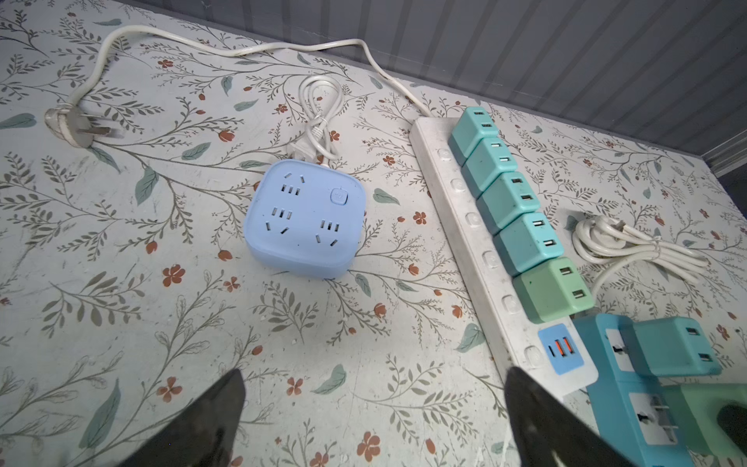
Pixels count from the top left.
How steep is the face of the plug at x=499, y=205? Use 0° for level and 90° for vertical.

89°.

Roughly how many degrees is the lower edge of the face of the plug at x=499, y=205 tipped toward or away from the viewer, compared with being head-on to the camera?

Away by 5°.

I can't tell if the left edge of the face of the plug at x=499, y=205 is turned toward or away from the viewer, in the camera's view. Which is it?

Away.

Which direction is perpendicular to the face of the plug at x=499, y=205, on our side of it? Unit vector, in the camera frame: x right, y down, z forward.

(-0.94, 0.11, -0.32)

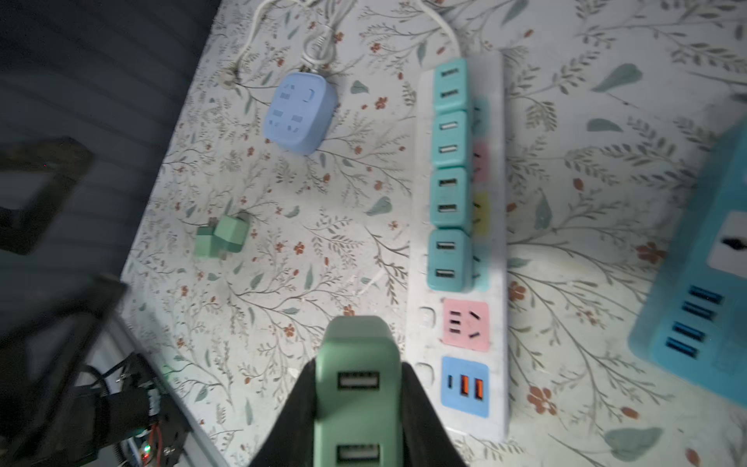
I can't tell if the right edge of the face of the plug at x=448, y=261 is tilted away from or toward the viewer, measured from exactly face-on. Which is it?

Toward.

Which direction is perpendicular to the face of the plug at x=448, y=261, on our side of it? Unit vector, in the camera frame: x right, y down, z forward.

(-0.45, -0.17, -0.88)

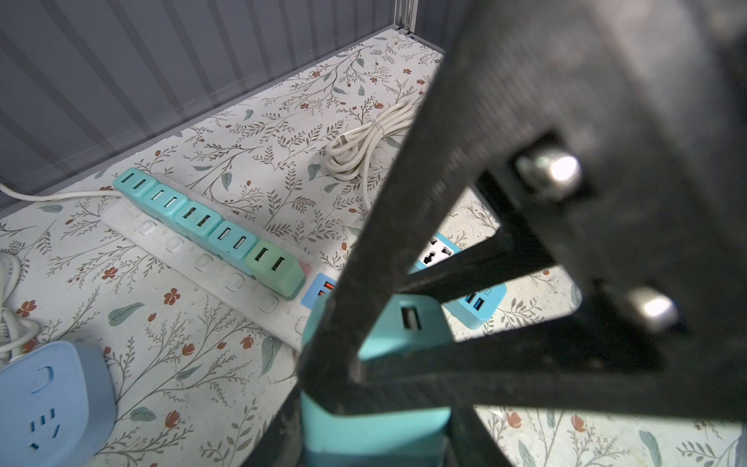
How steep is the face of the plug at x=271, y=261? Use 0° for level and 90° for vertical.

2°.

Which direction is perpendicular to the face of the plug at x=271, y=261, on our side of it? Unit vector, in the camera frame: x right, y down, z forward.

(0.03, -0.50, -0.87)

